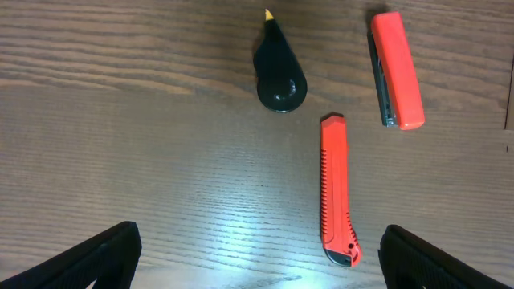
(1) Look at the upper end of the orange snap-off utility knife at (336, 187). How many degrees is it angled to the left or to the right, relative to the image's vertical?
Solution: 4 degrees left
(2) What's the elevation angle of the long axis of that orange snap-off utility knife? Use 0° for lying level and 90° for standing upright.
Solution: 4 degrees
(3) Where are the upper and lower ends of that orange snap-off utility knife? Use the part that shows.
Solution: (331, 115) and (340, 265)
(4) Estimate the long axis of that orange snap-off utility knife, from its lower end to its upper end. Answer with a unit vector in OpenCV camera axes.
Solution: [-0.07, -1.00, 0.00]
